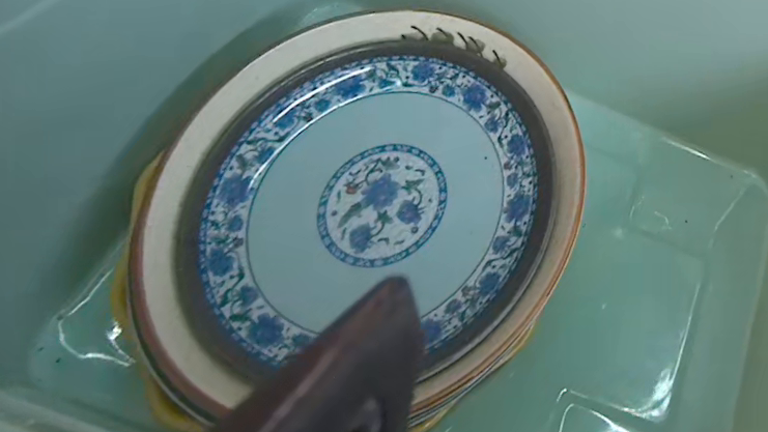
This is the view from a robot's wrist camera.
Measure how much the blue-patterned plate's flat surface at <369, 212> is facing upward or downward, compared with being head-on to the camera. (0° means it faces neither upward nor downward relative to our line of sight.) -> Upward by 21°
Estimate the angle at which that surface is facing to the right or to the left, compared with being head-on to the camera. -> To the left by 4°
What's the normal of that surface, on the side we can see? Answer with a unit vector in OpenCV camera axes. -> (-0.06, -0.35, -0.94)
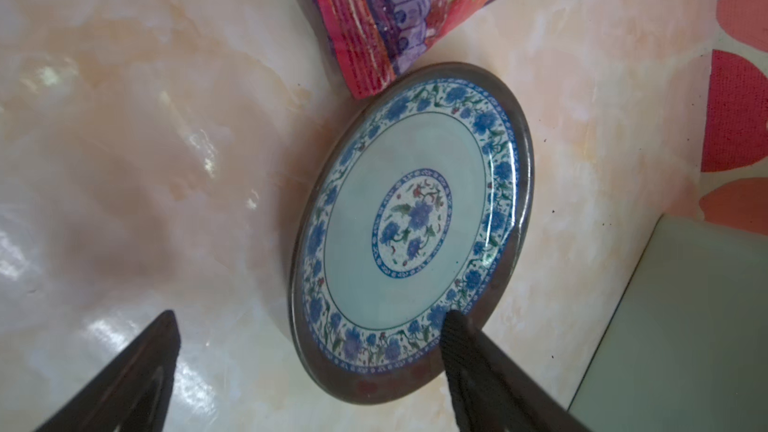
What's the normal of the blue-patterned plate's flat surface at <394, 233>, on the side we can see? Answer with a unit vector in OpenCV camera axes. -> (0.66, 0.34, -0.68)
